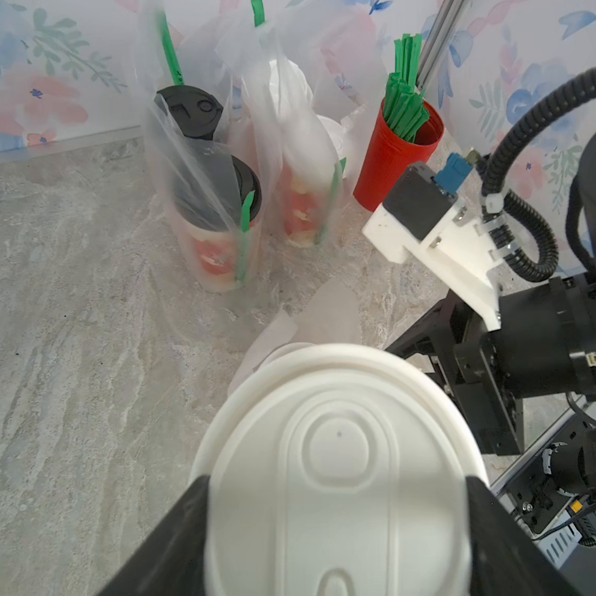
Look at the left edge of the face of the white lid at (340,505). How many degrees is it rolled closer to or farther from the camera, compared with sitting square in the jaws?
Closer to the camera by 5 degrees.
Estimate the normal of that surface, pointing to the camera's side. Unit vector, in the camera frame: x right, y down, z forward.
(-0.05, -0.25, -0.97)
